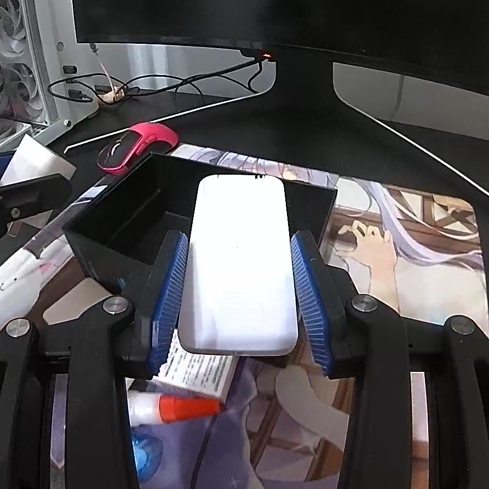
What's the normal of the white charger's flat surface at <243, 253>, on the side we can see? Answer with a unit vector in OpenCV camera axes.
[0.05, -0.59, -0.81]
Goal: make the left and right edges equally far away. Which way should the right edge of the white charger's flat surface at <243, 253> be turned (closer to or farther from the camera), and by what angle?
Turn it closer to the camera by 3°
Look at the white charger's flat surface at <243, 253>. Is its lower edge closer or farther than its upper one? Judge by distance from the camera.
Closer
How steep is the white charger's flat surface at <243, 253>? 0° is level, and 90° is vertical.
8°
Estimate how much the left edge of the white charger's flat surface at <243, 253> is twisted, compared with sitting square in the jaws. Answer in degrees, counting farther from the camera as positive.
-2
